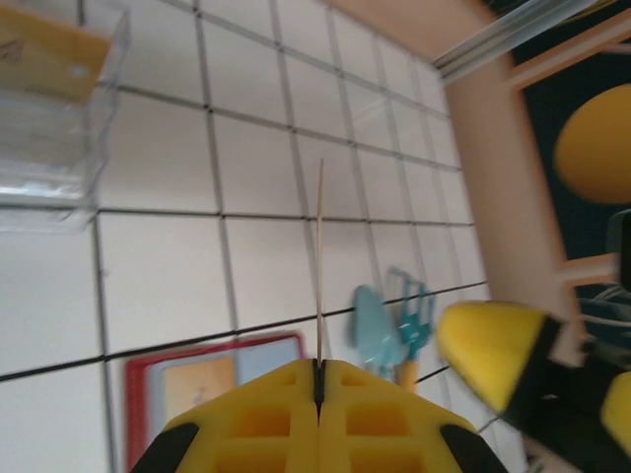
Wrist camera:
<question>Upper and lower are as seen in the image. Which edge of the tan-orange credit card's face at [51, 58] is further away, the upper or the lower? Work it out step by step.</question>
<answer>Normal (right, down, forward): [0.28, 0.90, -0.33]
Result: the lower edge</answer>
